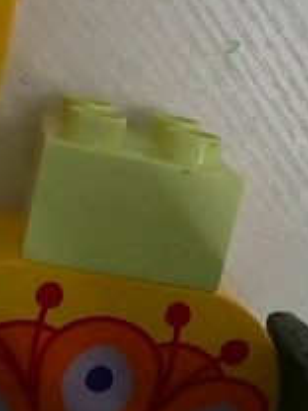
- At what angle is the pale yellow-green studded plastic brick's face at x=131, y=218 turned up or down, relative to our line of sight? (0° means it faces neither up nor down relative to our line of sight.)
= 8° down
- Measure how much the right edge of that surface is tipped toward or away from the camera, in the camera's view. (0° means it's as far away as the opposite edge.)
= 6° away from the camera
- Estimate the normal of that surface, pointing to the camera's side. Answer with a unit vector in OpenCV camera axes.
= (0.13, 0.13, -0.98)
